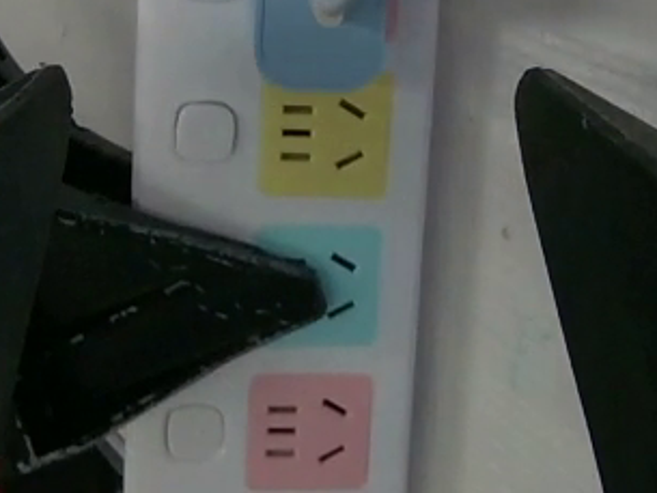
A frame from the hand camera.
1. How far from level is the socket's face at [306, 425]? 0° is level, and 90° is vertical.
50 deg.
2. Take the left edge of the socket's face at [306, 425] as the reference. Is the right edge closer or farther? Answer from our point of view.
Farther.
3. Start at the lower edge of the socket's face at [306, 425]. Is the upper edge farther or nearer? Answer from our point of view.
Nearer.
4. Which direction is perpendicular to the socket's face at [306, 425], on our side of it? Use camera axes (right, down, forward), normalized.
(0.17, 0.42, -0.89)
